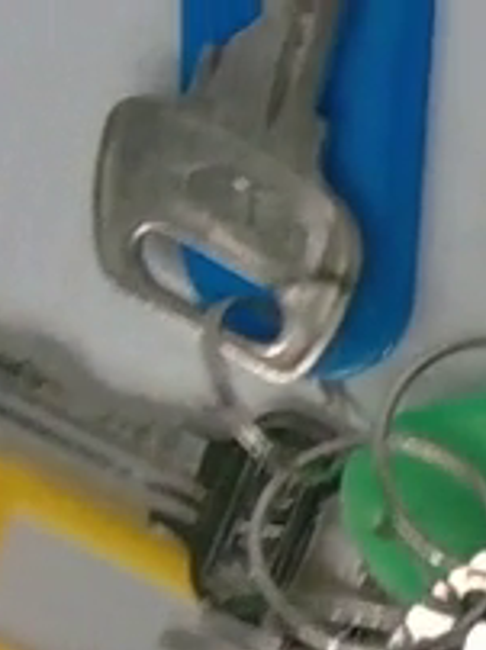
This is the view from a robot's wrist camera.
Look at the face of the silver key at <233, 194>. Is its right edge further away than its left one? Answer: No.
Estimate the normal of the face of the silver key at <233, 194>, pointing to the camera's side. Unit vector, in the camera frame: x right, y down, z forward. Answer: (-0.58, 0.15, -0.80)
